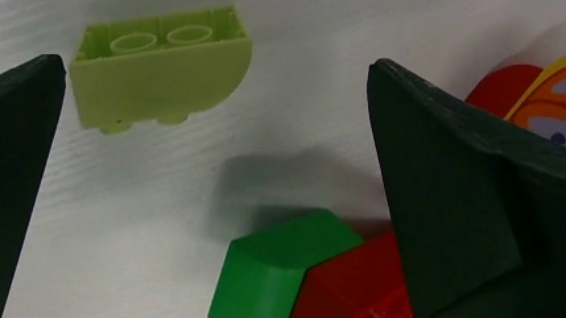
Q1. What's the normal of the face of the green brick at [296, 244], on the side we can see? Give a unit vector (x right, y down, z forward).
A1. x=0.25, y=-0.85, z=-0.46

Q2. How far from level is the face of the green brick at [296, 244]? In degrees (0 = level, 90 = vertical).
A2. 89 degrees

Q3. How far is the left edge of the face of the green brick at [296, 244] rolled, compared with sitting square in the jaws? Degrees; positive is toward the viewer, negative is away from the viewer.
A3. 12

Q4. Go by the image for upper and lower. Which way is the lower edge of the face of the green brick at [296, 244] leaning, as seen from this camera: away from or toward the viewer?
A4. toward the viewer

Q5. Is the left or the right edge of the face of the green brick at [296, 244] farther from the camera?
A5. the right edge

